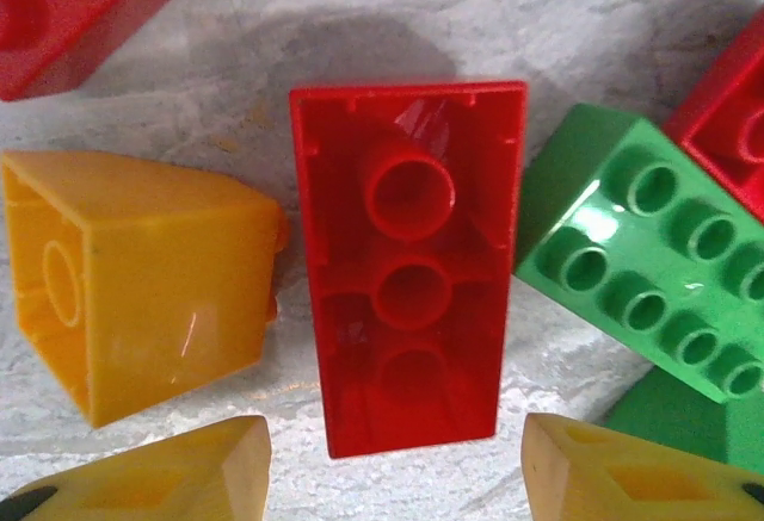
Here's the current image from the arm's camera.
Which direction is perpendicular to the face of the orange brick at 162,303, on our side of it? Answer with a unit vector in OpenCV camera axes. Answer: x=0.76, y=0.39, z=-0.52
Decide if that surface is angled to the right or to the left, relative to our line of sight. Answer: right
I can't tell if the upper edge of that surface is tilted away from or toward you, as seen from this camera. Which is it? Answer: toward
